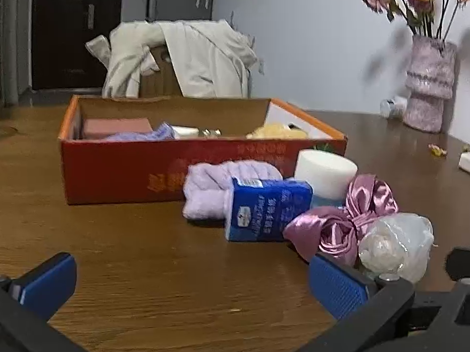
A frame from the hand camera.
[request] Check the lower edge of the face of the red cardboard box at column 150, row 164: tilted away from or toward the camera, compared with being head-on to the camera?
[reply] Away.
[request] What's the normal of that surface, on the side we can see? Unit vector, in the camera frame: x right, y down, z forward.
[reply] x=0.31, y=0.43, z=-0.85
